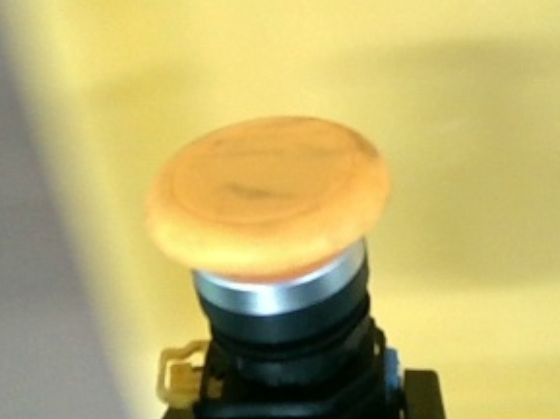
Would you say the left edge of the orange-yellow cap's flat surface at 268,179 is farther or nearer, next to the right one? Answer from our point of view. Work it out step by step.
Normal (right, down, forward): (-0.15, -0.76, -0.64)
Result: farther
